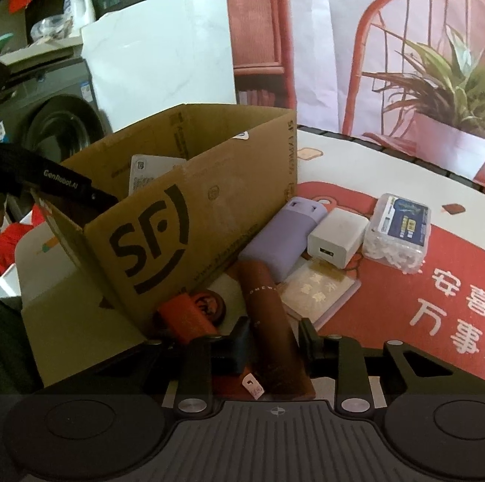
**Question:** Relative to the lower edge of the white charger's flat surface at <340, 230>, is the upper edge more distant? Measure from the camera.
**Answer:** Yes

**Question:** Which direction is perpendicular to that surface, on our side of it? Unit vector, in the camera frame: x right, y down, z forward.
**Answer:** (-0.12, -0.73, -0.67)

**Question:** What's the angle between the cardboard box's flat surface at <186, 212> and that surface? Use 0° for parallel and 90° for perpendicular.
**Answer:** 88 deg

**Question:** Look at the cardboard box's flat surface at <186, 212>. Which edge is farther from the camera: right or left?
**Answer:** Right

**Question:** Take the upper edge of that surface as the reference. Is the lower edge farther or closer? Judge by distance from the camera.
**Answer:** Farther

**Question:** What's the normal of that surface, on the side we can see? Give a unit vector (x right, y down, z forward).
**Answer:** (0.80, 0.31, -0.52)

